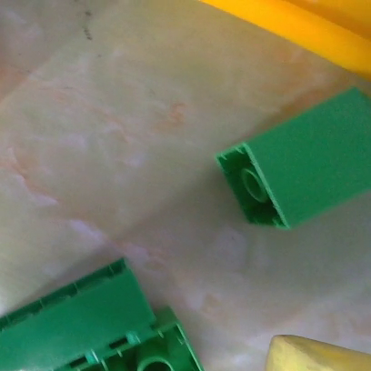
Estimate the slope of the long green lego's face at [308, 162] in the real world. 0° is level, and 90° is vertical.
1°
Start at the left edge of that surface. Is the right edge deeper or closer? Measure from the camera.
deeper
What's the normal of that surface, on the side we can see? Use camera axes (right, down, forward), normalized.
[0.21, -0.05, -0.98]
